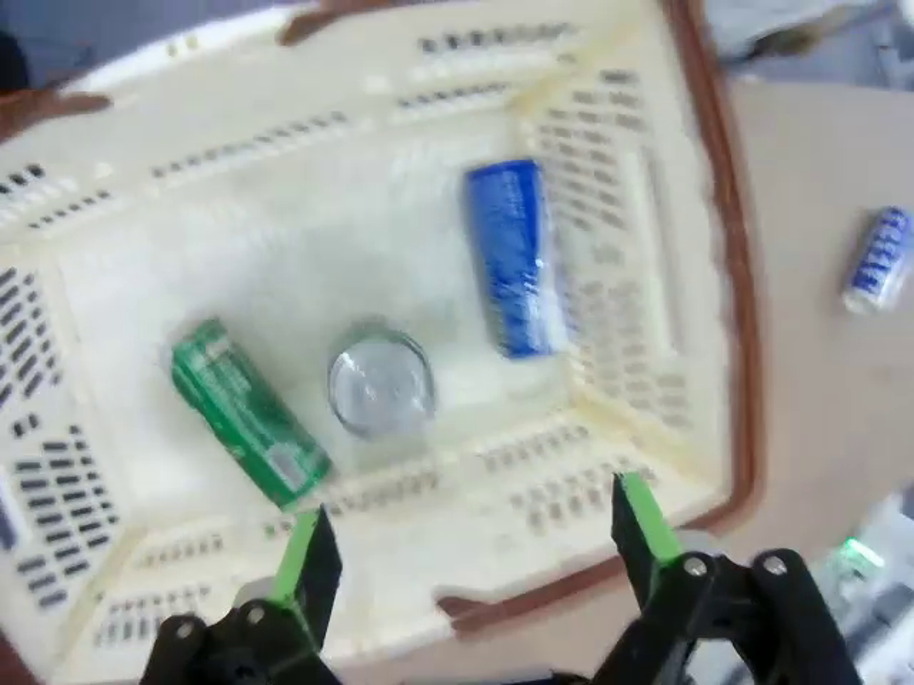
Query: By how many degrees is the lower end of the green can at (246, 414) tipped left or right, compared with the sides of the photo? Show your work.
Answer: Ends: lower (309, 491); upper (187, 334)
Result: 38 degrees right
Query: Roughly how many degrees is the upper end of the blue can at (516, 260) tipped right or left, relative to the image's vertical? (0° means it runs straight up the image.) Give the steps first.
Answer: Ends: upper (498, 163); lower (532, 357)
Result: 10 degrees left
